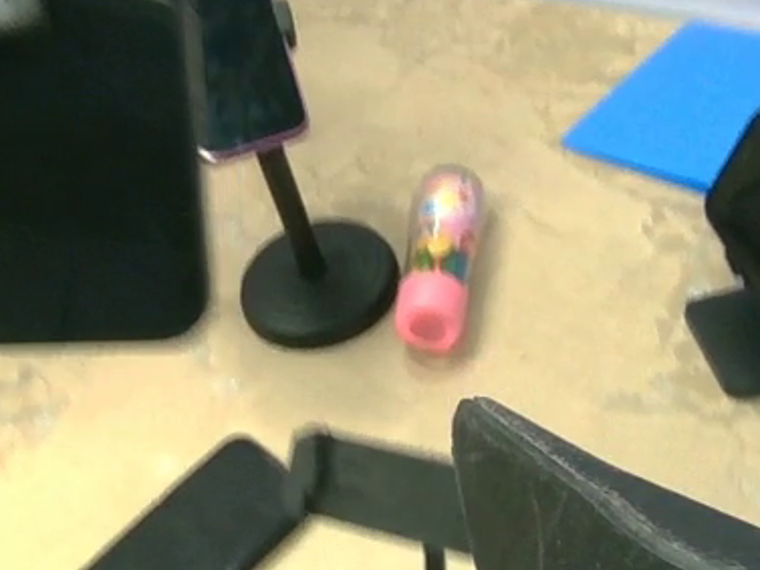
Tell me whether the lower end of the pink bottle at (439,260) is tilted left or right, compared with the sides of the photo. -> Left.
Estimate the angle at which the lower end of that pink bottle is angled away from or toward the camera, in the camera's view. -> Toward by 38 degrees.
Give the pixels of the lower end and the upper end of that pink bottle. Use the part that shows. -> (425,352) and (454,165)
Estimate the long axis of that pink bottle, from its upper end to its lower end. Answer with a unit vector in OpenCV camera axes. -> (-0.15, 0.80, -0.58)
